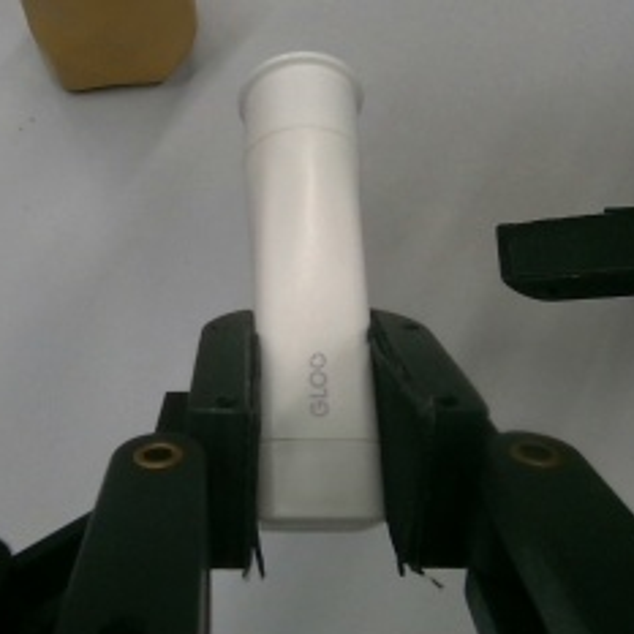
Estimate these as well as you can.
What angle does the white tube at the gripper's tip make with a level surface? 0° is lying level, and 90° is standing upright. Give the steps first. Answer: Ends: lower 323,529; upper 298,52
Axis, upper to lower (right, down, forward): [0.05, 0.95, -0.32]
Up: [0.13, -0.36, -0.92]
Result: 2°
